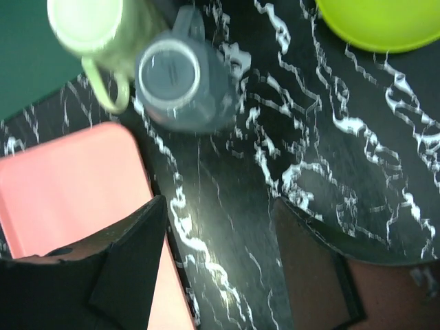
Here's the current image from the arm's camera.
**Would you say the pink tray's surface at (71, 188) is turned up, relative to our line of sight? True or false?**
False

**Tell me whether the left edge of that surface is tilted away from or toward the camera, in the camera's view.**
Away from the camera

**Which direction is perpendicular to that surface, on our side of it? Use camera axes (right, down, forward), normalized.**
[-0.17, 0.10, -0.98]

